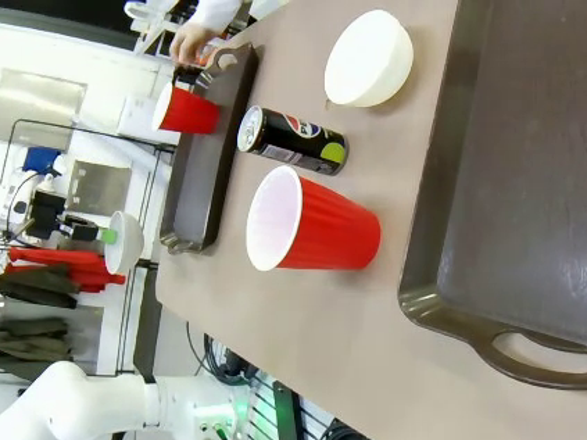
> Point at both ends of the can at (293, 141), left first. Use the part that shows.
(241, 124) and (345, 159)
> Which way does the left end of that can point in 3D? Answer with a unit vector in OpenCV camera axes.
x=-0.84, y=-0.21, z=-0.50
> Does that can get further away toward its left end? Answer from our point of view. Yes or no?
no
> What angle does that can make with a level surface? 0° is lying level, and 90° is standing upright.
89 degrees
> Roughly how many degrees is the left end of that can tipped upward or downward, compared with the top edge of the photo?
upward by 19 degrees
